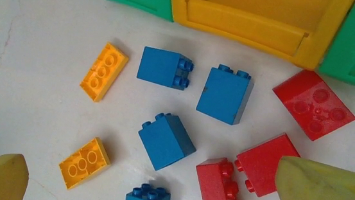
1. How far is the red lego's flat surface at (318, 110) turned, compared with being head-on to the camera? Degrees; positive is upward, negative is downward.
2
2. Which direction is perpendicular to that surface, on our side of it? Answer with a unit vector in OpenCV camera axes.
x=-0.38, y=-0.07, z=-0.92
